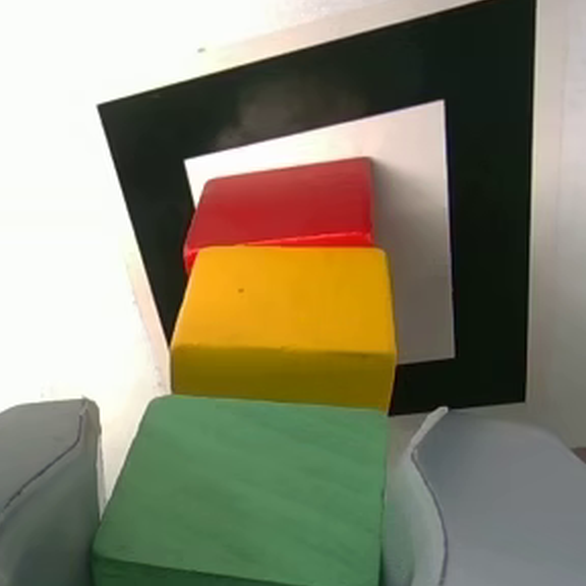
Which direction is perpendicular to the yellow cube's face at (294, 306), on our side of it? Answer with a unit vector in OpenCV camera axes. x=-0.02, y=-0.84, z=-0.54
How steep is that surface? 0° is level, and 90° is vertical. 86 deg
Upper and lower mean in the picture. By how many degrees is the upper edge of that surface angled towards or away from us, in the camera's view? Away by 56 deg
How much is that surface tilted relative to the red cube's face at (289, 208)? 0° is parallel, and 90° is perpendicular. 5 deg
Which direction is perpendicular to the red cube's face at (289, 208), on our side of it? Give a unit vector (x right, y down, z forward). x=-0.09, y=-0.86, z=-0.51
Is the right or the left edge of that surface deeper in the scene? Left
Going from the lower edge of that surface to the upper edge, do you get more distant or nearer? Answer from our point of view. More distant
